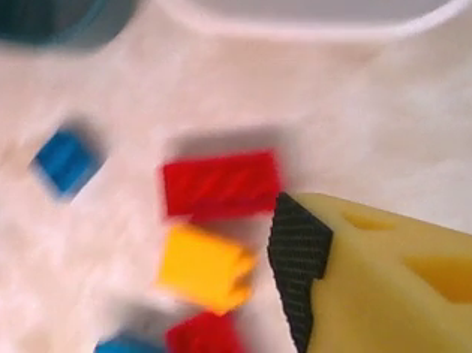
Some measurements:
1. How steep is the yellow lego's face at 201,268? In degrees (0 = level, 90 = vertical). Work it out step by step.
Normal (right, down, forward): [-0.21, -0.03, -0.98]
Up: [-0.23, -0.02, -0.97]
Result: 2°
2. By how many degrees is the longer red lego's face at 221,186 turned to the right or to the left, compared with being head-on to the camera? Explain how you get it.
Normal (right, down, forward): [-0.24, 0.00, -0.97]
Result: 15° to the left
